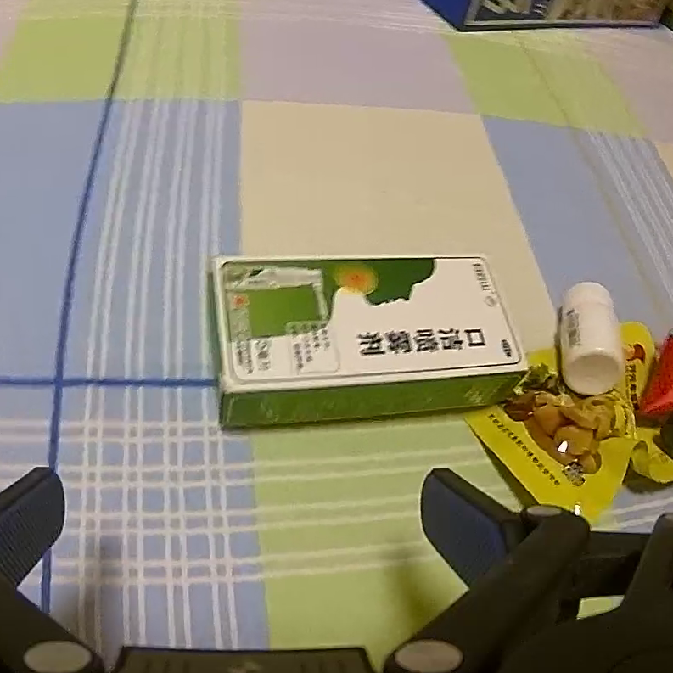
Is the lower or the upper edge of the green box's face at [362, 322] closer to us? lower
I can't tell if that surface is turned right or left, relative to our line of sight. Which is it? right
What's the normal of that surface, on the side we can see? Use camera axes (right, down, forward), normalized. (0.21, -0.51, -0.84)
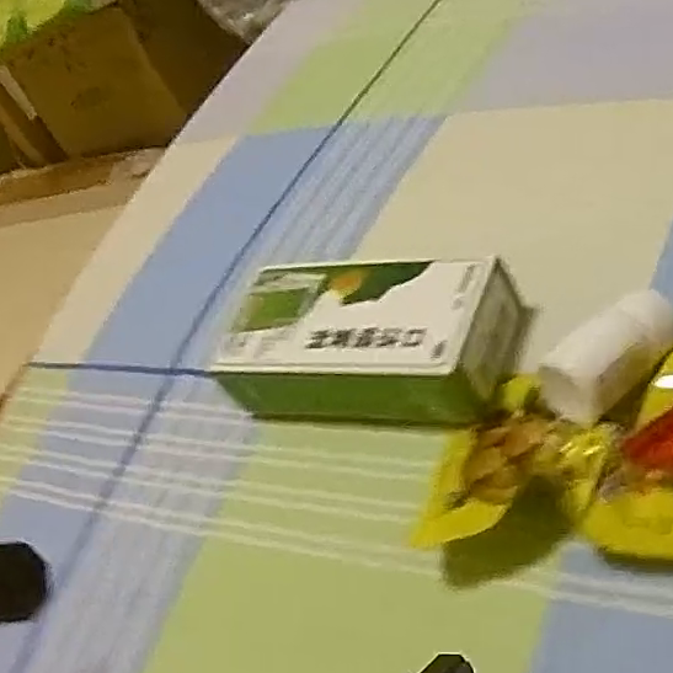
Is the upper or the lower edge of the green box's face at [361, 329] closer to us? lower
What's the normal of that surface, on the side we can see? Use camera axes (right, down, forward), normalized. (-0.46, -0.62, -0.64)
